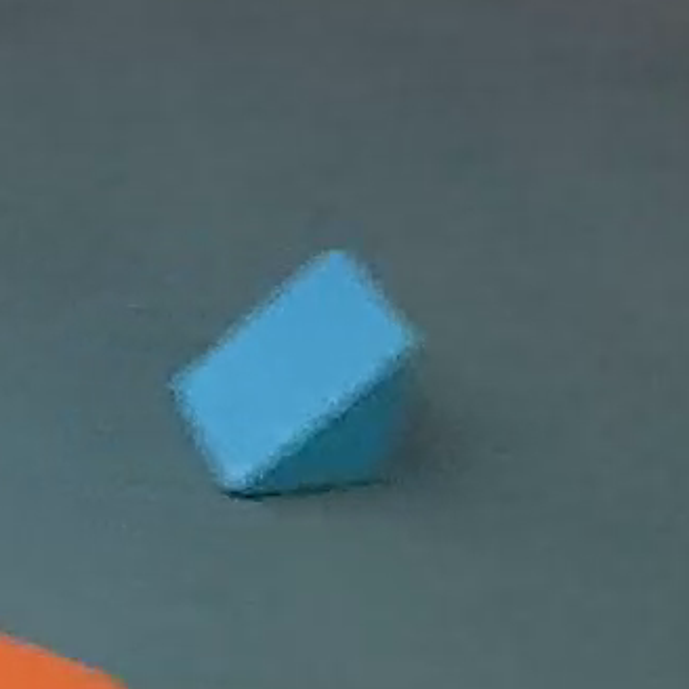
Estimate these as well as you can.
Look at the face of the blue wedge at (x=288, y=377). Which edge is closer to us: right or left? The right edge.
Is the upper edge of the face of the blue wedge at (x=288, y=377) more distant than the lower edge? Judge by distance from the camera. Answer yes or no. Yes.
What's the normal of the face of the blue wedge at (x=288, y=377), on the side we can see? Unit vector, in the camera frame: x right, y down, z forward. (-0.50, -0.52, -0.69)
